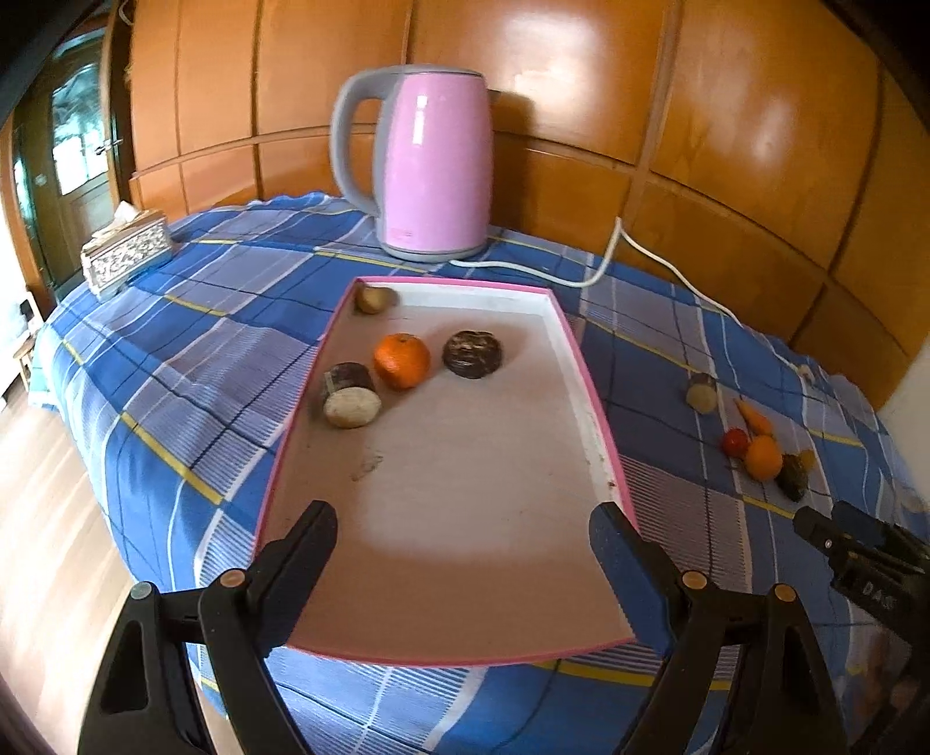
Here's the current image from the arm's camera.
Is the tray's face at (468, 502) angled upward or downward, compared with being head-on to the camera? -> Upward.
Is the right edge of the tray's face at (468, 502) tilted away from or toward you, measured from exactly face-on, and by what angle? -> Away from me by 7°.
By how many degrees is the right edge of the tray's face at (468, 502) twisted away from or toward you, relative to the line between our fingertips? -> Away from me by 4°.
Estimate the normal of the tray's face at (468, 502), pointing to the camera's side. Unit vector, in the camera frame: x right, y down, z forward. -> [0.10, -0.73, -0.68]
